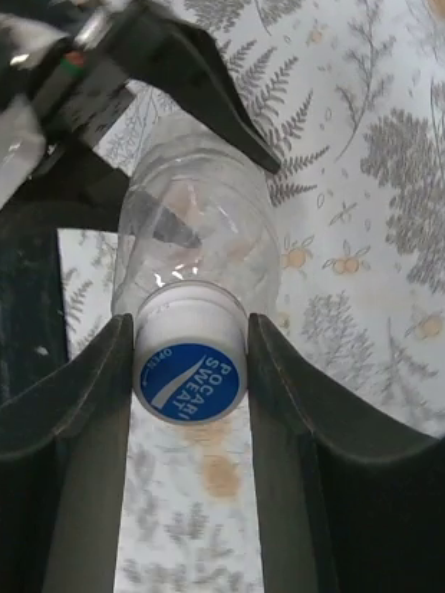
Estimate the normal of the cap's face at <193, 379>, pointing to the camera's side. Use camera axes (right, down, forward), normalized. (0.03, 0.45, -0.89)
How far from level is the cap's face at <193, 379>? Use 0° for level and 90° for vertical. 40°.
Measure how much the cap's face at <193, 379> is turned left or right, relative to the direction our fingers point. 0°.
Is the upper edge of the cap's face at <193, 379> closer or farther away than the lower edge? Closer.
